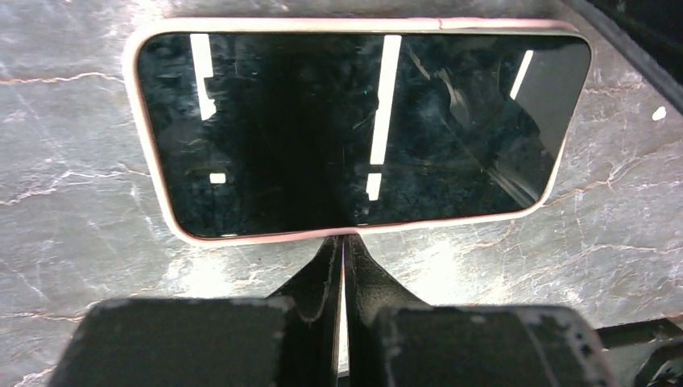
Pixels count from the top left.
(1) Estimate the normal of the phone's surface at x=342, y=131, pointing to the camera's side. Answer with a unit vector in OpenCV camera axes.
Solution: [0.18, 0.49, -0.86]
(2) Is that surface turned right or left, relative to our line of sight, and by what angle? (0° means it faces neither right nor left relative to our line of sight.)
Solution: 11° right
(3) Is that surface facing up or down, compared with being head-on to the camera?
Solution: Down
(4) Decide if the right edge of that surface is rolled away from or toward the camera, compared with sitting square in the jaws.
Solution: Away
